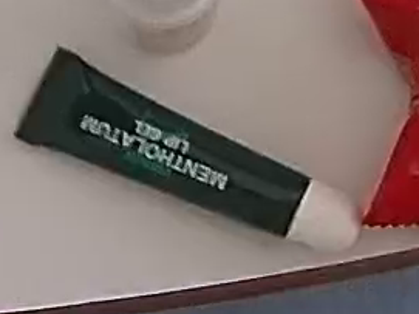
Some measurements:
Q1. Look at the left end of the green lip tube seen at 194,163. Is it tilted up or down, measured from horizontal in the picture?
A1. up

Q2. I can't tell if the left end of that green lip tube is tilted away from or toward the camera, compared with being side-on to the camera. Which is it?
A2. away from the camera

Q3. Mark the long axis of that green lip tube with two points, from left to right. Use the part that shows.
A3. 36,86 and 355,236

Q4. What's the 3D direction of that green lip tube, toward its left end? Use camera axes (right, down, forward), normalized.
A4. x=-0.89, y=-0.42, z=0.21

